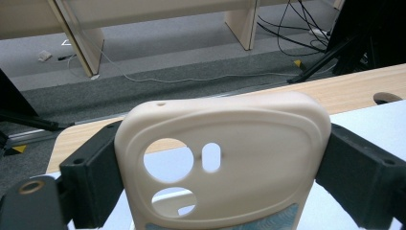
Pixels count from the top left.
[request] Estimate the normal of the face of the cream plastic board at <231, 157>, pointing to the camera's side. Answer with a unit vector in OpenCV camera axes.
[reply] x=0.08, y=0.38, z=-0.92
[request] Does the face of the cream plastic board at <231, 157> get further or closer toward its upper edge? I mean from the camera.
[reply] Closer.
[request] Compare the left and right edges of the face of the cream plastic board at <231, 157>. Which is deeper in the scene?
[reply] The right edge.
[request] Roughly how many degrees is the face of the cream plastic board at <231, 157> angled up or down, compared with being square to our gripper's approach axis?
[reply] Down by 5°.
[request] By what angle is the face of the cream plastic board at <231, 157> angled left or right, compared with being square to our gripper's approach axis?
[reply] Right by 5°.
